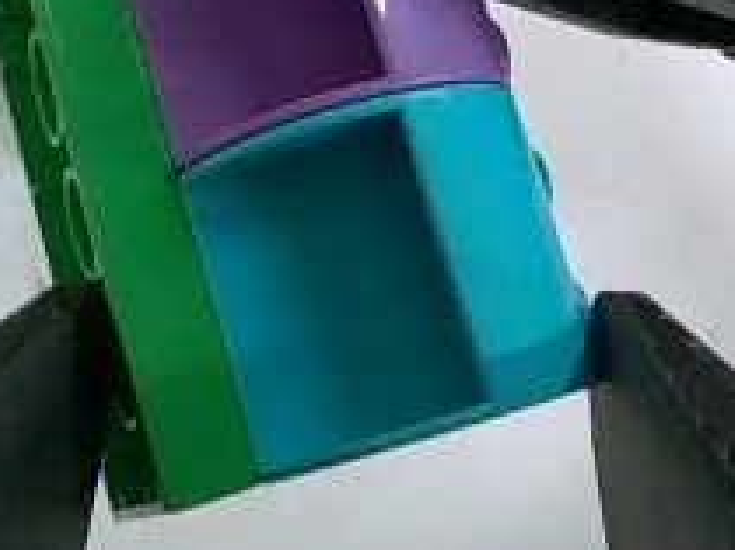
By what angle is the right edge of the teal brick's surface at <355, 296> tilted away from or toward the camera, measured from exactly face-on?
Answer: 5 degrees toward the camera
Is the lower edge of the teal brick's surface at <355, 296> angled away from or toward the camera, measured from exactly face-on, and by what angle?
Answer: 4 degrees away from the camera
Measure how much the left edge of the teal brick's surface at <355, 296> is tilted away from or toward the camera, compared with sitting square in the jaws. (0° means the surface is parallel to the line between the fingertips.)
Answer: 2 degrees away from the camera
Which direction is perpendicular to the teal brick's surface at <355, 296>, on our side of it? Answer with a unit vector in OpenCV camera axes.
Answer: [-0.08, 0.06, -1.00]
